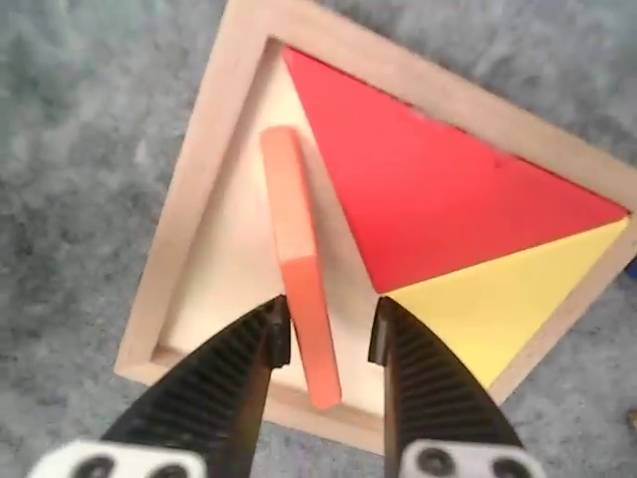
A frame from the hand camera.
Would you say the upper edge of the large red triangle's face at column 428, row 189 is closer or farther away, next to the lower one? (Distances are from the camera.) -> closer
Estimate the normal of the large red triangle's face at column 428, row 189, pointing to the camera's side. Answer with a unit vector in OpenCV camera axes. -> (-0.08, 0.51, -0.86)
